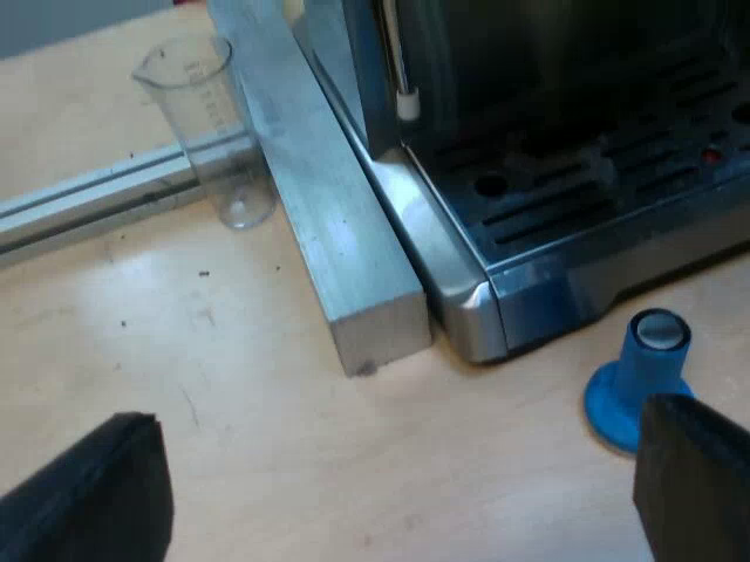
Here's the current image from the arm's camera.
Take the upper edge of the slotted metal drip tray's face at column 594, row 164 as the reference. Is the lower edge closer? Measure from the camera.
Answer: yep
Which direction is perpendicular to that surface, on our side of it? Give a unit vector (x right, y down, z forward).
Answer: x=-0.15, y=-0.63, z=-0.76
